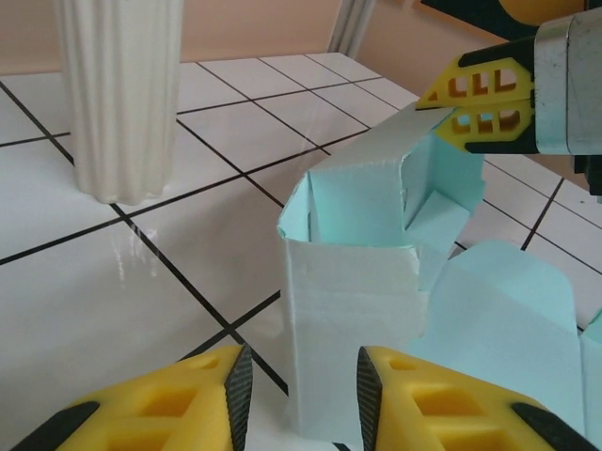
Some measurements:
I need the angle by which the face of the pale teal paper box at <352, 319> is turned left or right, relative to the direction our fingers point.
Left by 12°.
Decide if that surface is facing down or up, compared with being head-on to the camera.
Down.
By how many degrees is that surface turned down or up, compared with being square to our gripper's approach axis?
Down by 3°.
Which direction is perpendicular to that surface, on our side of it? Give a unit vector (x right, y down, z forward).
x=-0.21, y=0.48, z=-0.85
